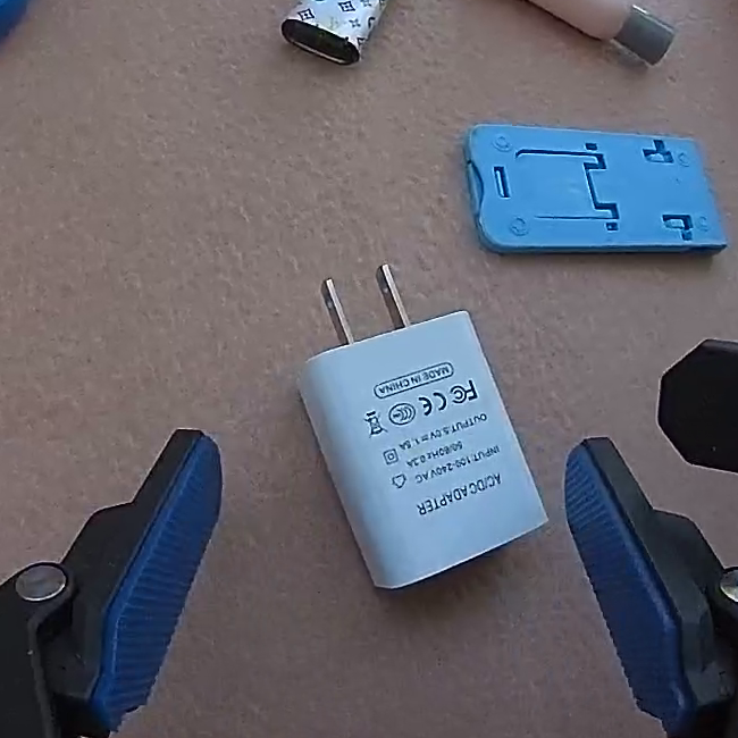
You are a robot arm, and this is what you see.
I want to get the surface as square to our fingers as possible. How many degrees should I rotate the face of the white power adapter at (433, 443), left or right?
turn it left by 17°
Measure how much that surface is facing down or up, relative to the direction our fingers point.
up by 37°
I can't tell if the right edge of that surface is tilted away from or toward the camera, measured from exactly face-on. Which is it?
away from the camera
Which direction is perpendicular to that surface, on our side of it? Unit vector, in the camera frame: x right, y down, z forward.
x=0.21, y=-0.22, z=-0.95
